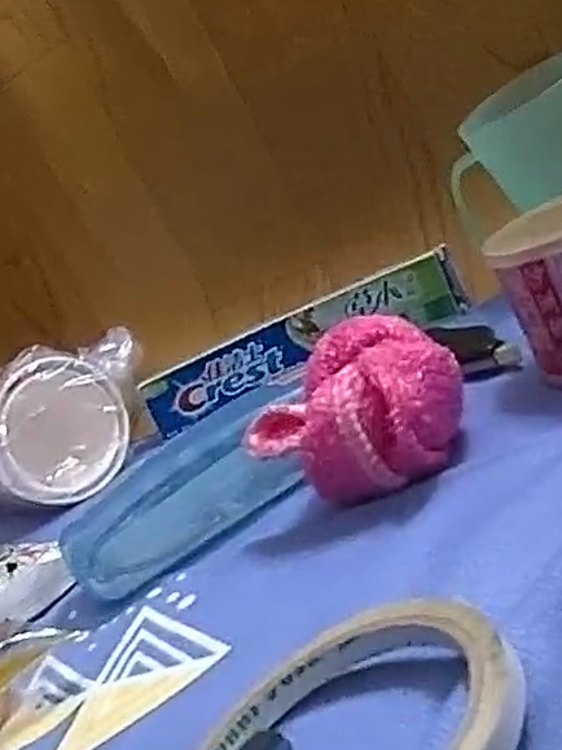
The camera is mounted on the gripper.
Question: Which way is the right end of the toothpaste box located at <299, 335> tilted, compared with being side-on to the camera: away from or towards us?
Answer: towards

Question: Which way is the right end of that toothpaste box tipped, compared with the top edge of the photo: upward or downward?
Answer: up

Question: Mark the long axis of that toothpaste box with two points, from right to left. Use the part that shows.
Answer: <452, 259> and <149, 415>

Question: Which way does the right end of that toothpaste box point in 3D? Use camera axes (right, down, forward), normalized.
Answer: x=0.81, y=-0.41, z=-0.42

